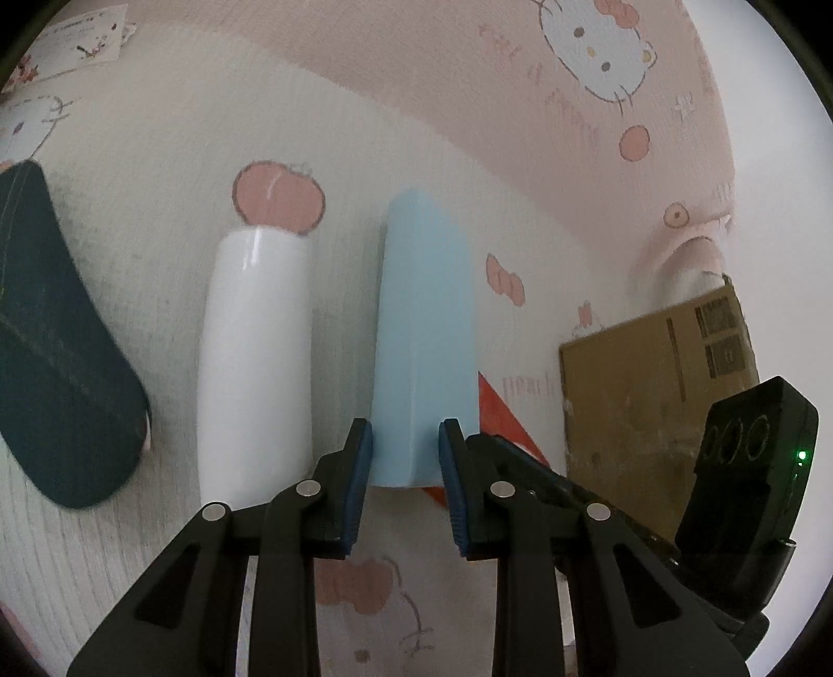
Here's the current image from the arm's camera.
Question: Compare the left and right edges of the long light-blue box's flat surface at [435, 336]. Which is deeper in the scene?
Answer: Right.

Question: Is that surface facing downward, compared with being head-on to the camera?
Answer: No.

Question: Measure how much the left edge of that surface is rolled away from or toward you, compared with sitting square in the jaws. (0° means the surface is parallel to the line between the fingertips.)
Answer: 46° toward.

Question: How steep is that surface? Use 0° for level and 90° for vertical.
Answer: 10°.

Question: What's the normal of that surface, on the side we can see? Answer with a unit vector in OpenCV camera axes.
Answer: (0.75, -0.25, -0.62)

